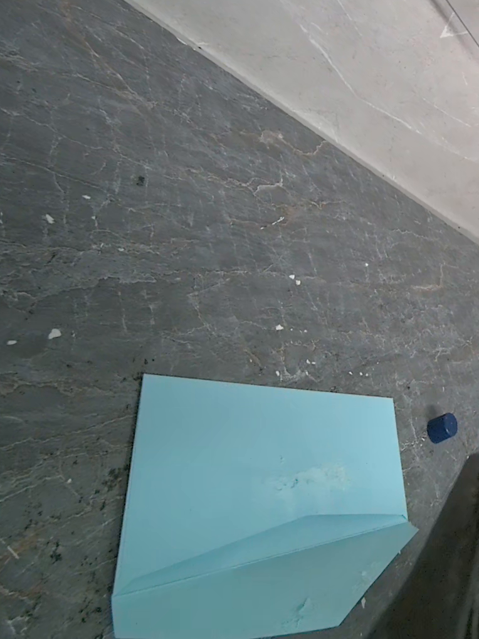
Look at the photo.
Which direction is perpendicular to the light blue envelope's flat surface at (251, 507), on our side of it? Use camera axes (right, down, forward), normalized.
x=0.55, y=-0.38, z=-0.74
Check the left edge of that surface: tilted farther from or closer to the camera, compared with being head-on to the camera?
Closer
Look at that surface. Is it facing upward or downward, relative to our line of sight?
Up
